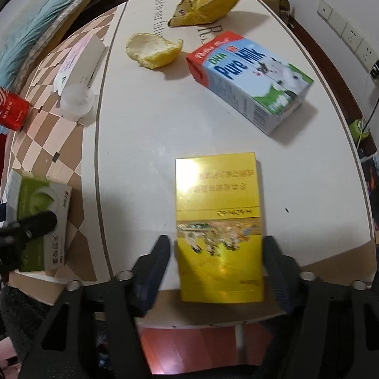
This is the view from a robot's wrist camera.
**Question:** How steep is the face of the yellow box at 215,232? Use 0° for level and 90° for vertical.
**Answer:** 2°

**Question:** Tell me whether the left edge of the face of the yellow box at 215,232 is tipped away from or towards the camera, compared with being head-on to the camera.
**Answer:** away from the camera

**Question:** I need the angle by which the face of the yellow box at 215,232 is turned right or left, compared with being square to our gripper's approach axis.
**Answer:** 9° left

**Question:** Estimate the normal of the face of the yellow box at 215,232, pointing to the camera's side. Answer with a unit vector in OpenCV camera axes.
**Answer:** x=-0.28, y=-0.17, z=-0.95

